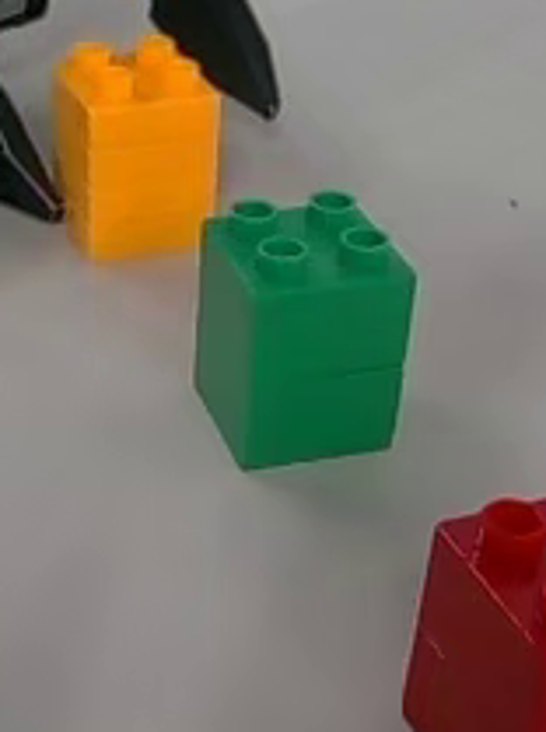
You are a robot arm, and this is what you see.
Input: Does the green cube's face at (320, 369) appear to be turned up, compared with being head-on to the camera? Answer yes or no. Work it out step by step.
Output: Normal (right, down, forward): x=0.32, y=0.49, z=-0.81
Result: No.
